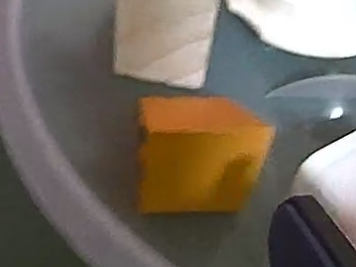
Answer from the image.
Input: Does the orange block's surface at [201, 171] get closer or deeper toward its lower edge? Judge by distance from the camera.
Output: deeper
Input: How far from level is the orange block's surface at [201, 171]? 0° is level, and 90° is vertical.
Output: 83°
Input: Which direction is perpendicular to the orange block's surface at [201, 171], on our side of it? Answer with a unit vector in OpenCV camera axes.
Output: [0.03, 0.75, -0.67]
